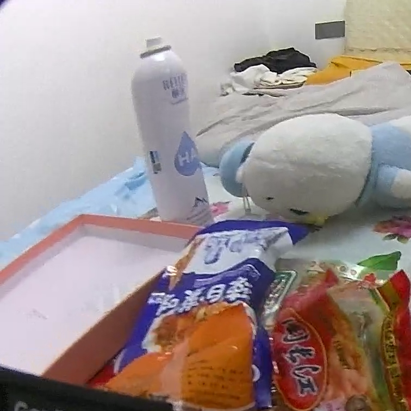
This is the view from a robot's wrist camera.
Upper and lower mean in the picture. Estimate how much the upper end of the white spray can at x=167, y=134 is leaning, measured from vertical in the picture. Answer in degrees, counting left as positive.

8

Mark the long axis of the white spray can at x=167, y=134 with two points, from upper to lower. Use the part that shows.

x=158, y=35 and x=186, y=232

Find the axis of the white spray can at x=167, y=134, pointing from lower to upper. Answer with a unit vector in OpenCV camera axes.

[-0.23, -0.93, -0.29]

